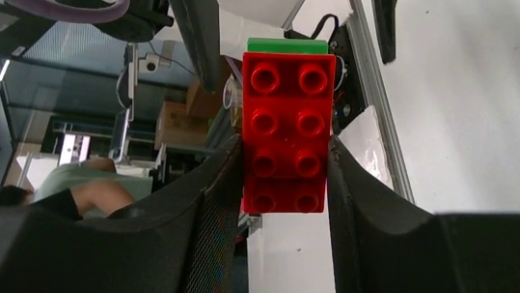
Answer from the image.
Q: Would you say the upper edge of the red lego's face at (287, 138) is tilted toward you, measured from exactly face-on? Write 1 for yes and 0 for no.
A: 1
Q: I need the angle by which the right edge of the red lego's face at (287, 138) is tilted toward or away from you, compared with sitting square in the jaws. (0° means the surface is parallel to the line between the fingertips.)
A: Away from me by 3°
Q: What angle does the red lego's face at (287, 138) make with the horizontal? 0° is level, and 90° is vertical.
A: 71°
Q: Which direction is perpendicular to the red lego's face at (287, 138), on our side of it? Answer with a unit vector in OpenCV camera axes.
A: [-0.05, 0.40, -0.91]
